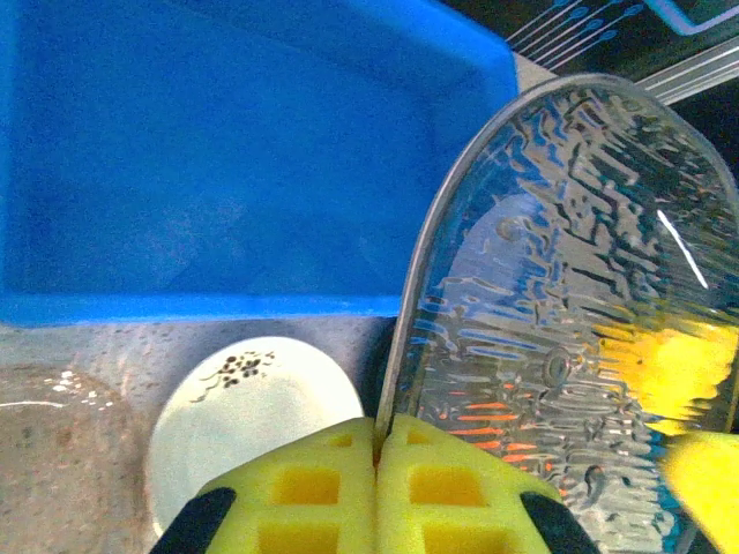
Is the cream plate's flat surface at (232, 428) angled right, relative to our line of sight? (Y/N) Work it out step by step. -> Normal (right, down, forward): x=0.60, y=-0.12, z=-0.79
Result: Y
